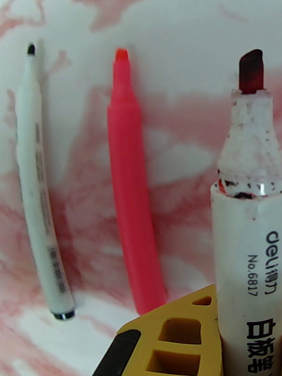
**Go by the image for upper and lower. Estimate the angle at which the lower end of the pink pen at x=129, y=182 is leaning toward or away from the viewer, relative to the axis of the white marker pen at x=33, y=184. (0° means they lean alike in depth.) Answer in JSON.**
{"direction": "none", "degrees": 0}

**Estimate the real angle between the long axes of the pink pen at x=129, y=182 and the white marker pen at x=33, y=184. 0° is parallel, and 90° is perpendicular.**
1 degree

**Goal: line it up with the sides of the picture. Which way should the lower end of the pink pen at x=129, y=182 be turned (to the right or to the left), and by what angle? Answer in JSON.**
{"turn": "left", "degrees": 7}

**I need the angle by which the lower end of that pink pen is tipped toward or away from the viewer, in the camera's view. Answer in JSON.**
{"direction": "away", "degrees": 3}

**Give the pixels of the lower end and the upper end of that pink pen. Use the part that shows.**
x=154, y=312 and x=120, y=48

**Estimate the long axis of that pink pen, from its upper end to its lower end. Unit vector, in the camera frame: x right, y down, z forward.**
[0.12, 0.99, 0.06]

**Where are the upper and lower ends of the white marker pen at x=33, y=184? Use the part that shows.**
x=31, y=43 and x=65, y=319

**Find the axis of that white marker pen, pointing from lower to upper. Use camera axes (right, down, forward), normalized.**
[-0.13, -0.99, -0.05]

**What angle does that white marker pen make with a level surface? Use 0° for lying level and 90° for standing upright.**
2 degrees

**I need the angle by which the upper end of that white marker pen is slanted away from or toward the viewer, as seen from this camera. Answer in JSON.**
{"direction": "none", "degrees": 0}

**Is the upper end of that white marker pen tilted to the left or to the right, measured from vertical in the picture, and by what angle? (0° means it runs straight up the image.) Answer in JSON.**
{"direction": "left", "degrees": 7}

